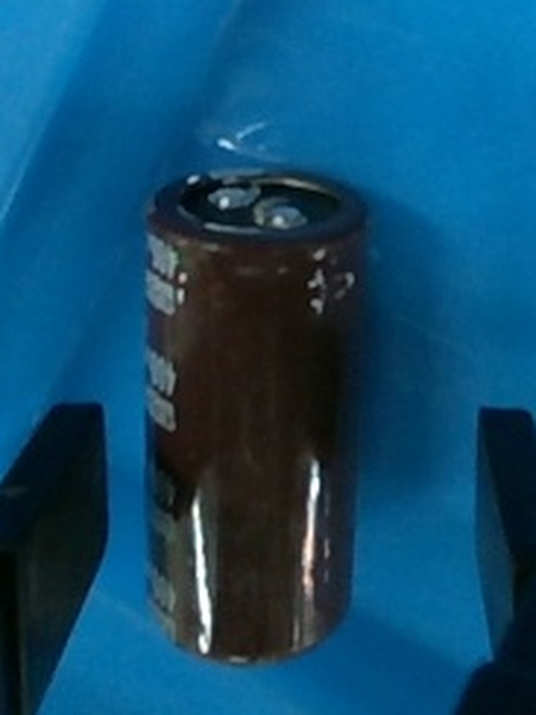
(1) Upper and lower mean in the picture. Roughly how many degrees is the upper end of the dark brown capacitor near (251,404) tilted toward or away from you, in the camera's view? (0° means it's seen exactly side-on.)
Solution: Toward by 30 deg
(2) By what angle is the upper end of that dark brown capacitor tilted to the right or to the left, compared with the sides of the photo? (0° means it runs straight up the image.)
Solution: Right by 1 deg
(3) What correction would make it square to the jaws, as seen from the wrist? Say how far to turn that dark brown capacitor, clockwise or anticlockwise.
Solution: Turn it anticlockwise by 3 deg
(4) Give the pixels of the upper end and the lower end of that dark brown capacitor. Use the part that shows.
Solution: (255,173) and (246,661)
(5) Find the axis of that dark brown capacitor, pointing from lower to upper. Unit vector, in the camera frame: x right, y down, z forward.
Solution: [0.01, -0.90, -0.44]
